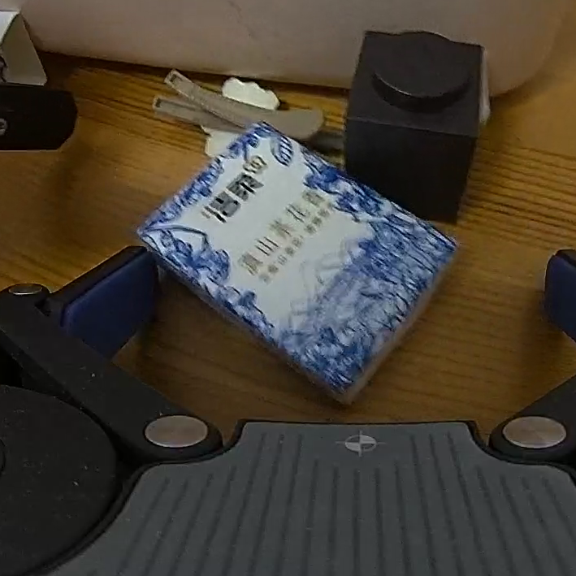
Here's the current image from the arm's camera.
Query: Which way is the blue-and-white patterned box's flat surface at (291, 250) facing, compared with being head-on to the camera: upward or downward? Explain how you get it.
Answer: Normal (right, down, forward): [-0.07, -0.34, -0.94]
Result: up
